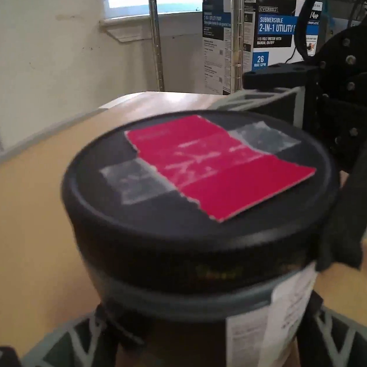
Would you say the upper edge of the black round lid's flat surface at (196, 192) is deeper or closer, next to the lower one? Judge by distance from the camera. Deeper
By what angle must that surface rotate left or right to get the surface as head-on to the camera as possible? Turn it 2 degrees right
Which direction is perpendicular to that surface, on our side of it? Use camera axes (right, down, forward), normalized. (-0.05, -0.82, -0.57)
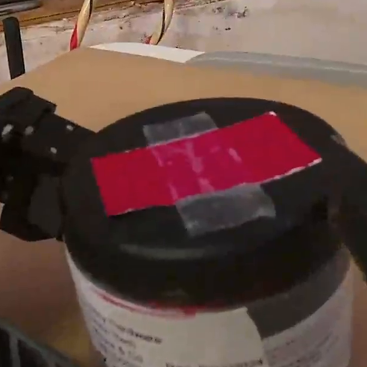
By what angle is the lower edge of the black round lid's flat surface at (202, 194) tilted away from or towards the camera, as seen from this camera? 54 degrees towards the camera
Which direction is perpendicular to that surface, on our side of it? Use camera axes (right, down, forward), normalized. (-0.10, -0.82, -0.57)
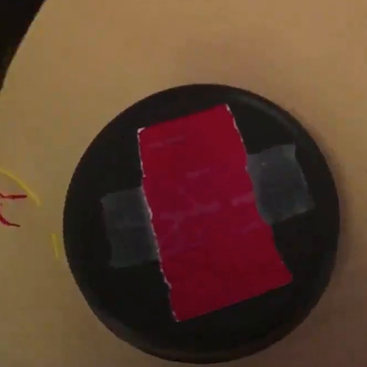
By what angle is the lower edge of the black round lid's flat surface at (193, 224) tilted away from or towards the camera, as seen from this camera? 16 degrees towards the camera
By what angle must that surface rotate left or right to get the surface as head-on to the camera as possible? Turn it 5 degrees right
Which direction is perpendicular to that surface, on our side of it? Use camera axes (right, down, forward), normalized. (-0.10, -0.34, -0.94)
